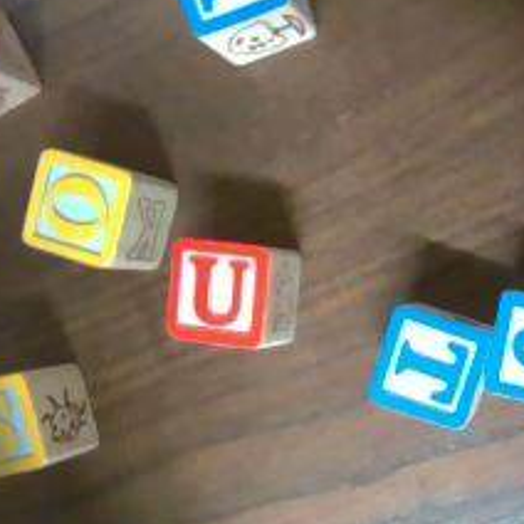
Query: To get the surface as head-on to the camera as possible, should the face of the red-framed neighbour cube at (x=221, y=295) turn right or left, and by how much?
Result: Turn it right by 23°.
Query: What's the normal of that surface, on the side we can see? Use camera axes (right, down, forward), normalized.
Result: [-0.34, -0.03, -0.94]
